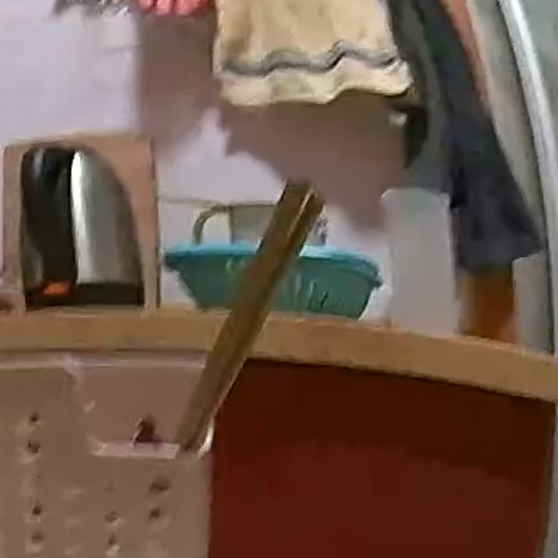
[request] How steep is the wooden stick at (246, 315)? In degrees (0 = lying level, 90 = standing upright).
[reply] 55°
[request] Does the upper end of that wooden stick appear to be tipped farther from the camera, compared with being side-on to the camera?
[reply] No
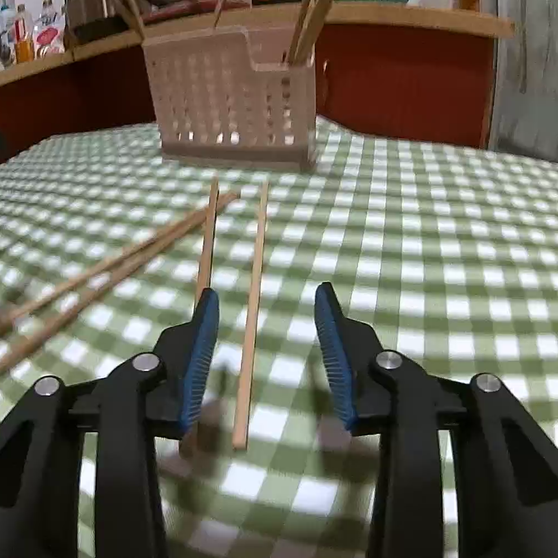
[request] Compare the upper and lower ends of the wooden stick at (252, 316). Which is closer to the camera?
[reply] Lower
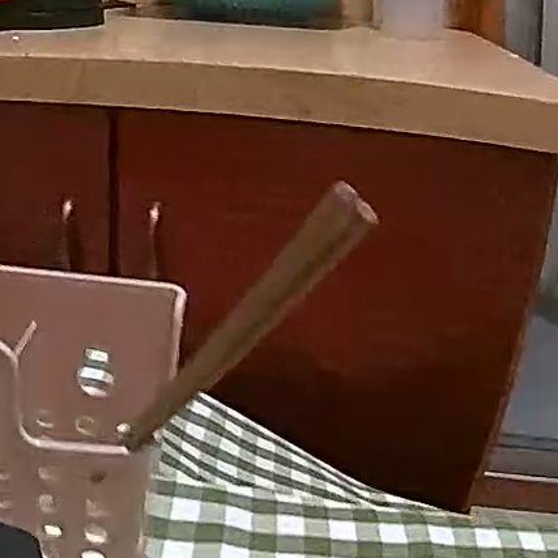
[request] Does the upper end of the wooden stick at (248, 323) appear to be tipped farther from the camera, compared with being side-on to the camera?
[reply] No
